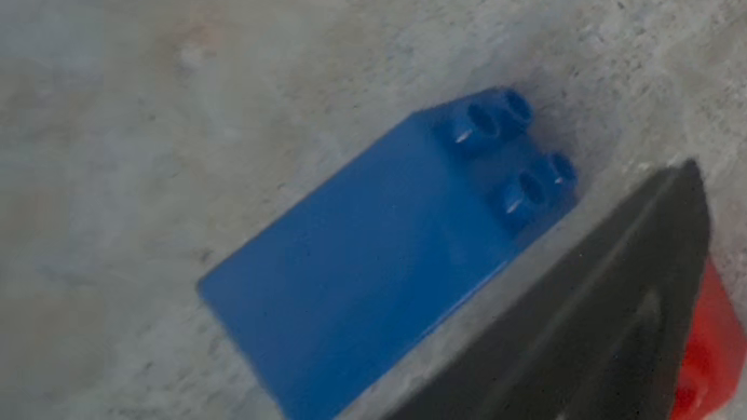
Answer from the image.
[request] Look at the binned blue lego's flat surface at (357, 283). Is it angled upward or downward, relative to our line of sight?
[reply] Down
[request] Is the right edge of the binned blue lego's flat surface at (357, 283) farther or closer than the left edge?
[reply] Closer
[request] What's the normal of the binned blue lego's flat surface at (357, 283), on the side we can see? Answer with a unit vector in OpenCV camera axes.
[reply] (-0.48, 0.19, -0.85)
